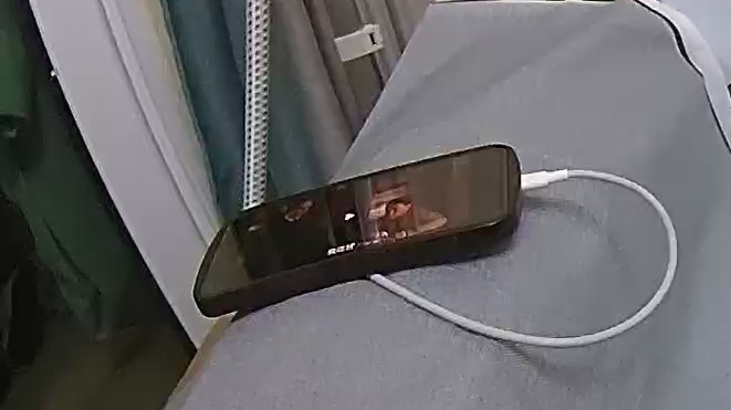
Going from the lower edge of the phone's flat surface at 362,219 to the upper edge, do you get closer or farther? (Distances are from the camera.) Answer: Farther
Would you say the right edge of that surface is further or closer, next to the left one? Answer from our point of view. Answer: Closer
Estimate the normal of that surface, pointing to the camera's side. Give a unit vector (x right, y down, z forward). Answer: [-0.31, -0.83, -0.47]
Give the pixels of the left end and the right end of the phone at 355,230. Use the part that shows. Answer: 191,284 and 524,185
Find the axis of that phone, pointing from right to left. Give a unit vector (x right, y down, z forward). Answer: [-0.95, 0.24, 0.20]
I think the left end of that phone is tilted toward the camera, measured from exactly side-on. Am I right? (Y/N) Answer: N
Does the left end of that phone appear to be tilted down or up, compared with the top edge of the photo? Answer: Down
